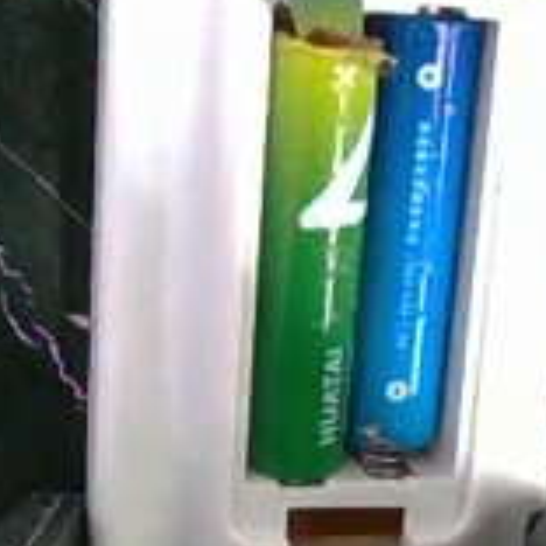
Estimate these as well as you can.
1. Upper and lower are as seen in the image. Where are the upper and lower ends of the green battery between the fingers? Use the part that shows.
327,33 and 289,484
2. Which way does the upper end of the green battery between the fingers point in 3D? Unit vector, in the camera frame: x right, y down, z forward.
[0.07, -0.97, -0.21]
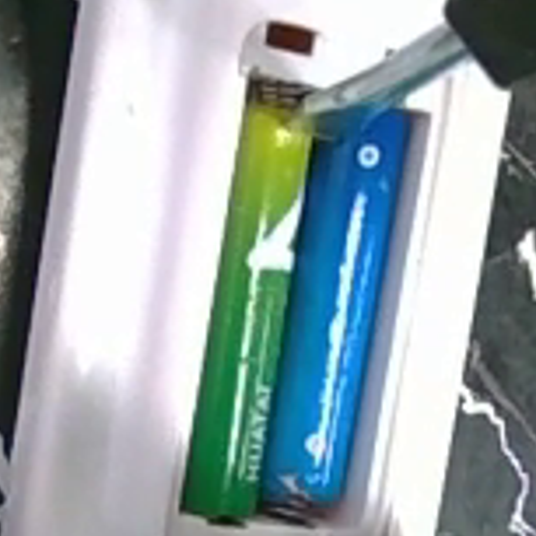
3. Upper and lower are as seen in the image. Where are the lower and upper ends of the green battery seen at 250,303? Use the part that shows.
217,521 and 283,81
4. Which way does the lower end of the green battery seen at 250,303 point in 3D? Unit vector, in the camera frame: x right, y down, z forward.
[-0.15, 0.99, 0.05]
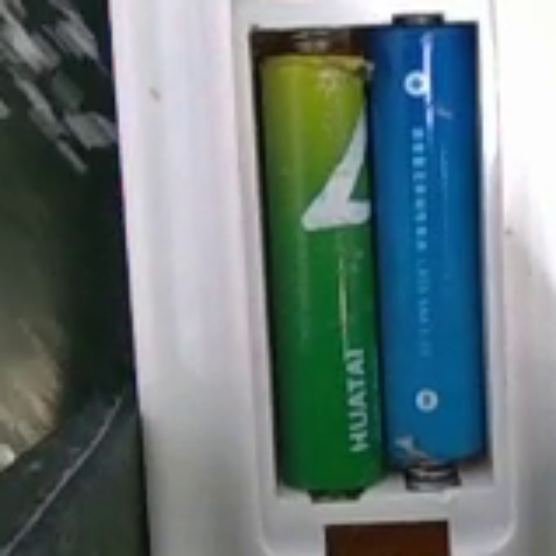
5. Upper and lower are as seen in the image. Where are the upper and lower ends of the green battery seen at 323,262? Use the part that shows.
312,32 and 334,492
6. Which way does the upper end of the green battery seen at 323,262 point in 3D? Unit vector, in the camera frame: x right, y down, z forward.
[-0.05, -0.99, -0.16]
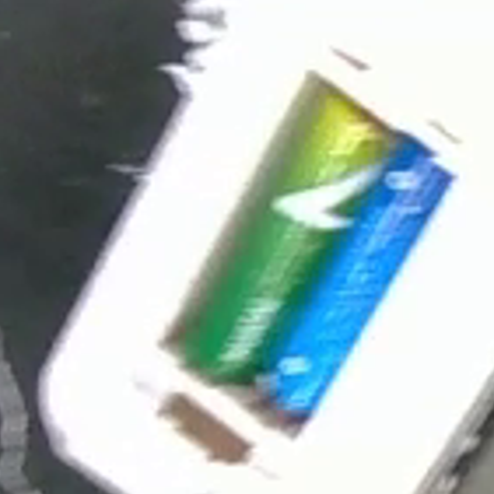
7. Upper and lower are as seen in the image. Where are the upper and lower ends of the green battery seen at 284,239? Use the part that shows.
361,107 and 204,376
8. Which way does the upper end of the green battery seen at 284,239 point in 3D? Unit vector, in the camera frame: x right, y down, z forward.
[0.39, -0.75, -0.53]
